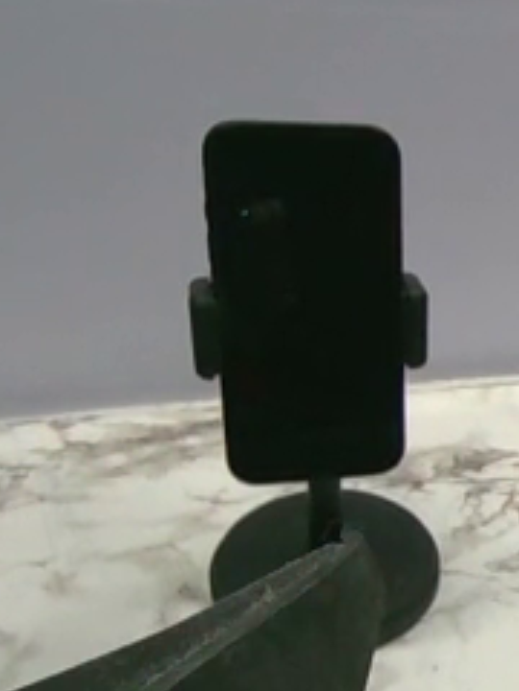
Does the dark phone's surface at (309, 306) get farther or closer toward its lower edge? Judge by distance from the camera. farther
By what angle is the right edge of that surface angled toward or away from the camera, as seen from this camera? away from the camera by 2 deg
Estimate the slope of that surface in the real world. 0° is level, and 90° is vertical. 77 deg
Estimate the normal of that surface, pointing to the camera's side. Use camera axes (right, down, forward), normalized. (-0.01, 0.35, -0.94)
